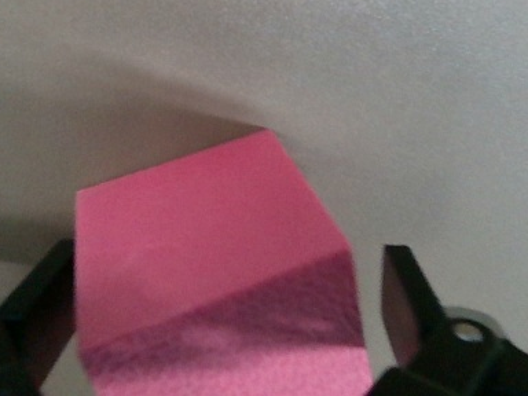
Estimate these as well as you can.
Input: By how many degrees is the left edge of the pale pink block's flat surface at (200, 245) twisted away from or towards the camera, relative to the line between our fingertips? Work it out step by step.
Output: Normal (right, down, forward): [-0.20, -0.76, -0.62]
Line between the fingertips: [1.00, -0.02, -0.02]
Result: 10 degrees away from the camera
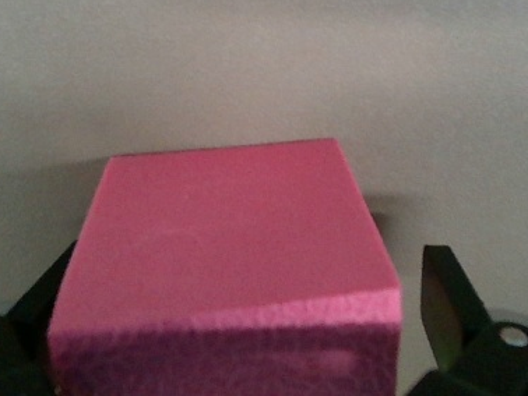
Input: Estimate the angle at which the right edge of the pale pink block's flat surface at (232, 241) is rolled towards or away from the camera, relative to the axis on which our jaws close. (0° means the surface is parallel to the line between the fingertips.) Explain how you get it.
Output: Normal (right, down, forward): [-0.04, -0.82, -0.57]
Line between the fingertips: [1.00, -0.01, -0.07]
Result: 0 degrees
